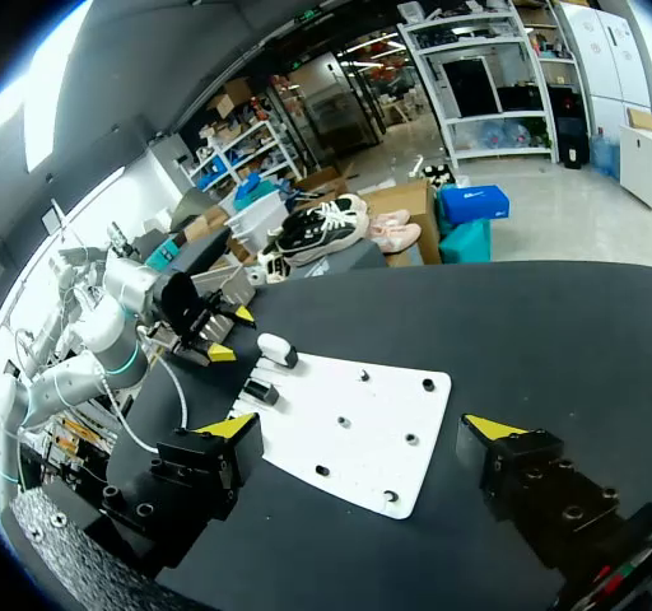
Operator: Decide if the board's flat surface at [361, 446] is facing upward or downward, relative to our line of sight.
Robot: up
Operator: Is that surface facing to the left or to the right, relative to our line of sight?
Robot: left
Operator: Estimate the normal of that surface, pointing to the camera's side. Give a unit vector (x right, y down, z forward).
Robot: (-0.47, -0.67, -0.58)
